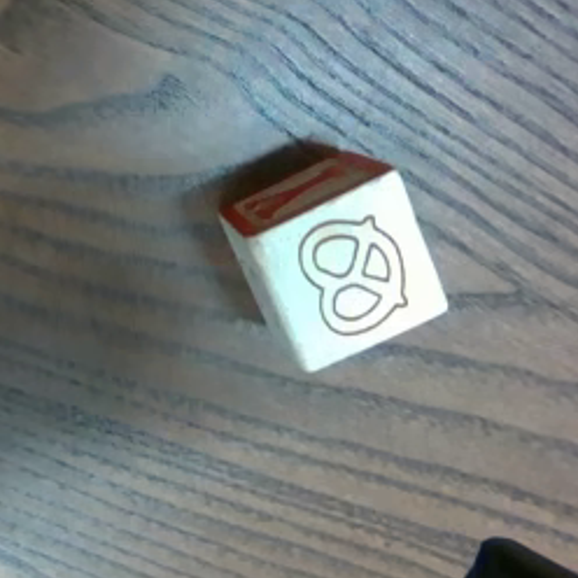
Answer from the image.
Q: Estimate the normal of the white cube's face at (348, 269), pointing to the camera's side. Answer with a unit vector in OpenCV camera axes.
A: (0.24, 0.26, -0.94)
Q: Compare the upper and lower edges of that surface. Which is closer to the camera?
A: upper
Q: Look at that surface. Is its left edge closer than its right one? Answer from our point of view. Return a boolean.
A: true
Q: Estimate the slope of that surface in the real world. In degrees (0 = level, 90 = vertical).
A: 2 deg
